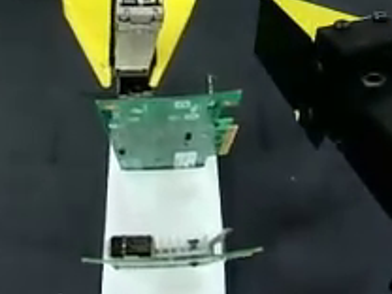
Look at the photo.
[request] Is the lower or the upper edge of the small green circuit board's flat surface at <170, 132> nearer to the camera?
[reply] Upper
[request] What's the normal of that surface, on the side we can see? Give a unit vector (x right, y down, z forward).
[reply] (0.10, 0.94, -0.33)
